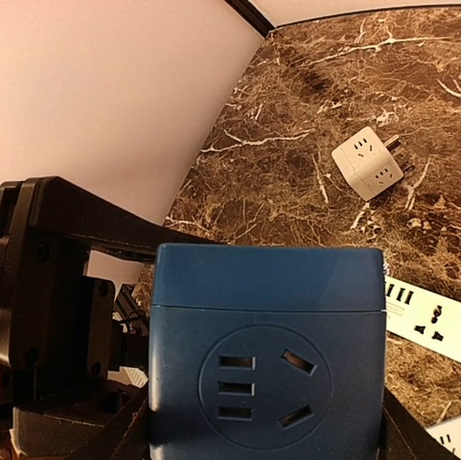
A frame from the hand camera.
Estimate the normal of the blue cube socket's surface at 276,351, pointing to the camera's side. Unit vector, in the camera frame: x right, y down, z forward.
[-0.13, -0.22, -0.97]
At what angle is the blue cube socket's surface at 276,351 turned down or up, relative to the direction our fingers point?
38° up
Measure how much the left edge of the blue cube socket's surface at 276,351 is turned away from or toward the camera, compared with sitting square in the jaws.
1° away
